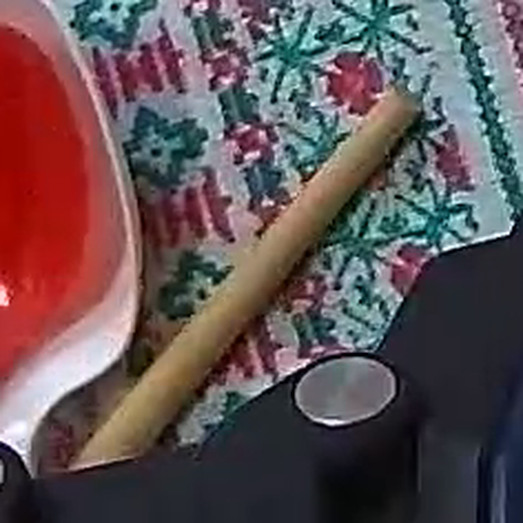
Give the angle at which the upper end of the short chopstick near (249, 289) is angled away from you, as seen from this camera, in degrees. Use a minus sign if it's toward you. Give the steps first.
Ends: upper (411, 98); lower (93, 481)
Axis, lower to upper (right, down, forward): [0.54, -0.63, -0.57]
Result: -37

